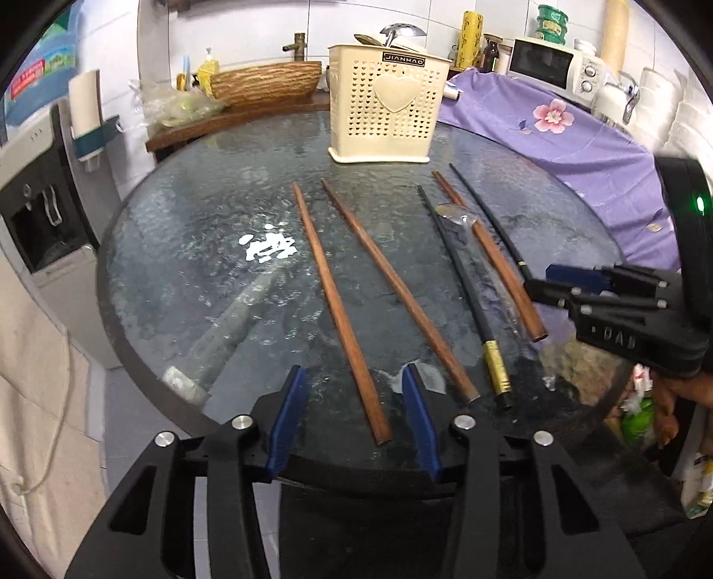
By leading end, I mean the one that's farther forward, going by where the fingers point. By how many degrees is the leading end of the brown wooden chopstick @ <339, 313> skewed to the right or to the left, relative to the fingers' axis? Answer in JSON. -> {"direction": "left", "degrees": 22}
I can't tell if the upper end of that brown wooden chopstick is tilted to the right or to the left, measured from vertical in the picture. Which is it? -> left
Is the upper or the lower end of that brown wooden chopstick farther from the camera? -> the upper end
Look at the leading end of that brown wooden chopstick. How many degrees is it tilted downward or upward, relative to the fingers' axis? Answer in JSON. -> {"direction": "up", "degrees": 36}
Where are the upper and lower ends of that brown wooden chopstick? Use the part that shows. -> <294, 183> and <387, 441>
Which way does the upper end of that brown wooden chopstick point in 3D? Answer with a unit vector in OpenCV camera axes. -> x=-0.31, y=-0.72, z=0.62
